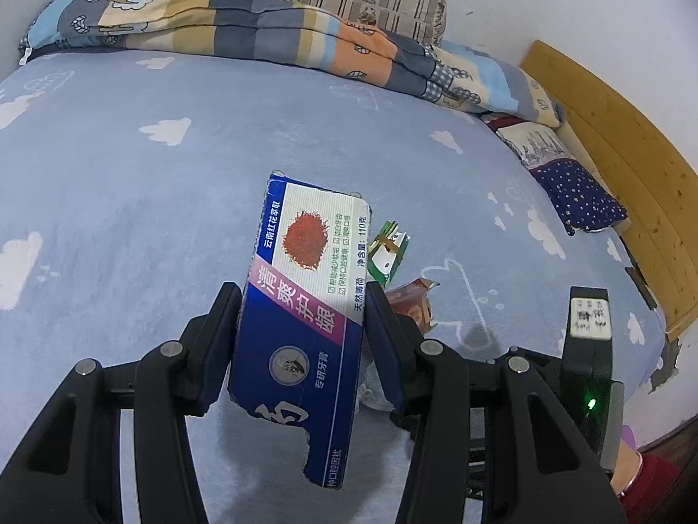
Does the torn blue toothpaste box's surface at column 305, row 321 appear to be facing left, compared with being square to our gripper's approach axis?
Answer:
no
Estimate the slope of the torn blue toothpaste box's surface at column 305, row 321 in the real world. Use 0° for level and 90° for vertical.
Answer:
16 deg
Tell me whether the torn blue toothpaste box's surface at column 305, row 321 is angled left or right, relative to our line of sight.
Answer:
right
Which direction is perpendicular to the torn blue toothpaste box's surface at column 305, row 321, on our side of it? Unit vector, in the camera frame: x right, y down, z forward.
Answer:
(0.32, -0.32, -0.89)
